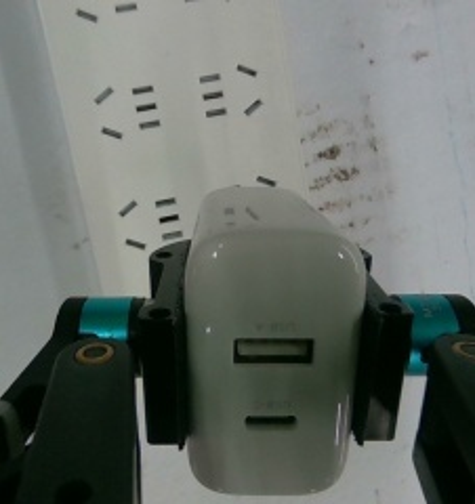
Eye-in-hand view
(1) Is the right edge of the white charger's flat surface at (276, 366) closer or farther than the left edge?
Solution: farther
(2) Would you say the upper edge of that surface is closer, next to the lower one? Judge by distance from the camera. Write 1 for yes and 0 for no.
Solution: 1
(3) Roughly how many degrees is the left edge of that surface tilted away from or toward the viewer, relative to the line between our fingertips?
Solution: toward the viewer by 1 degree
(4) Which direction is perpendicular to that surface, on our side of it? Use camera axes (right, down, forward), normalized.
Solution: (0.09, 0.25, -0.96)
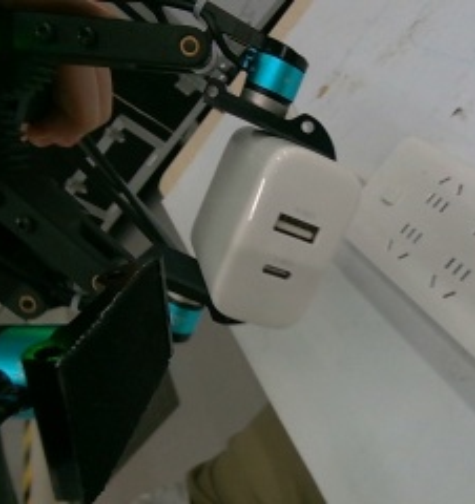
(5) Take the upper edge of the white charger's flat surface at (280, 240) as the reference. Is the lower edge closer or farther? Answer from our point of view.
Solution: farther
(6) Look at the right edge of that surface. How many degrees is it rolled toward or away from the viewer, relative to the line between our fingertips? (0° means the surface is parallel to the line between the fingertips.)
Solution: away from the viewer by 15 degrees
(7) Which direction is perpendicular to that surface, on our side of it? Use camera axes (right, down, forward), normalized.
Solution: (0.13, 0.37, -0.92)
